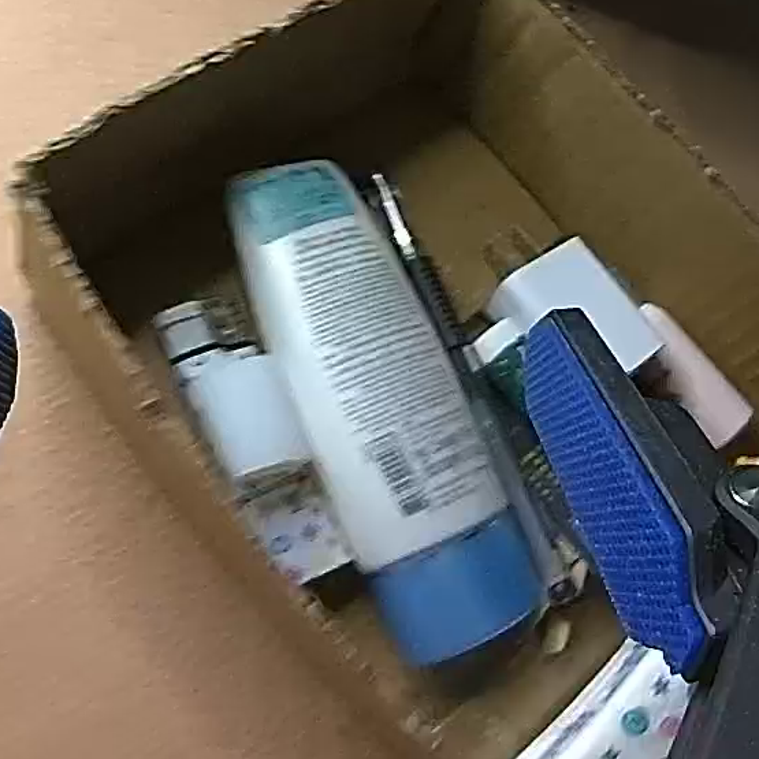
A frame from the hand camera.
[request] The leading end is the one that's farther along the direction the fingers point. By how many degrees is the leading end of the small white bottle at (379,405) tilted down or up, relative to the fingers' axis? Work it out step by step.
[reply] Ends: upper (274,161); lower (484,645)
Axis, lower to upper (right, down, forward): (-0.40, -0.91, 0.13)
Fingers: (-0.13, -0.58, 0.81)
Result: 43° up.
